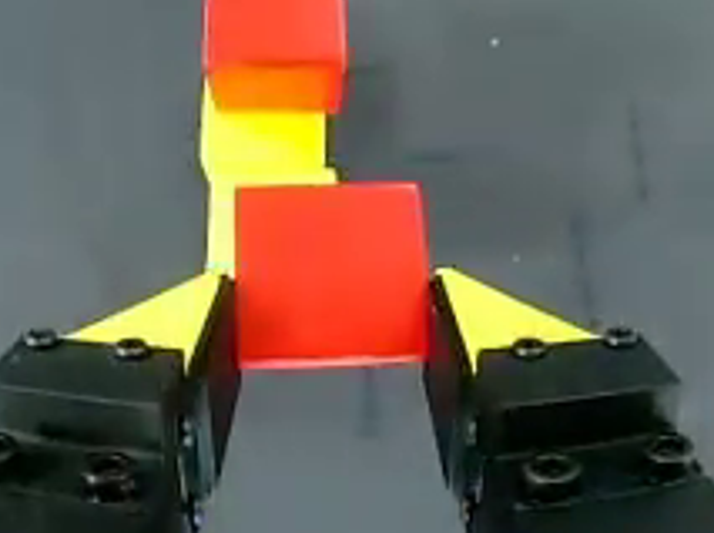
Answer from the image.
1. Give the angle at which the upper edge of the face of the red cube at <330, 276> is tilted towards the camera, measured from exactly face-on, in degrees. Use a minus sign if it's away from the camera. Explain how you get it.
Normal (right, down, forward): x=0.05, y=-0.10, z=-0.99
Result: -5
